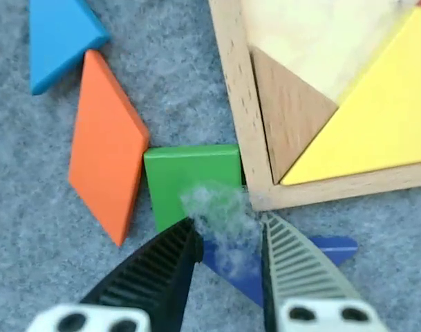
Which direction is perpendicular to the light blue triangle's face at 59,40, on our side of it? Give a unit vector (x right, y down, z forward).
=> (-0.14, 0.31, -0.94)
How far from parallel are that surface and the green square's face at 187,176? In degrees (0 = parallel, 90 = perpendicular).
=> 1 degree
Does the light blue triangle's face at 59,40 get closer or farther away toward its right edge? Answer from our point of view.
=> closer
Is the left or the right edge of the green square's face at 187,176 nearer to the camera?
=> right
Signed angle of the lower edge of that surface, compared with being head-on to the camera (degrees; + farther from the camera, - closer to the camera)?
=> 22
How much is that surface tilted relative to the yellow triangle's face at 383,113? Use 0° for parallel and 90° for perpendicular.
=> 1 degree
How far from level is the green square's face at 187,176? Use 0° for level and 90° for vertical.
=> 1 degree
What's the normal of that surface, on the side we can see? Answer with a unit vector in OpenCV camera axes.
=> (-0.14, 0.33, -0.93)
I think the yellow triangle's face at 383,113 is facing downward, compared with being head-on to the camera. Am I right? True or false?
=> true
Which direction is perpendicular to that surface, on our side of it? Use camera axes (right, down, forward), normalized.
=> (-0.12, 0.32, -0.94)
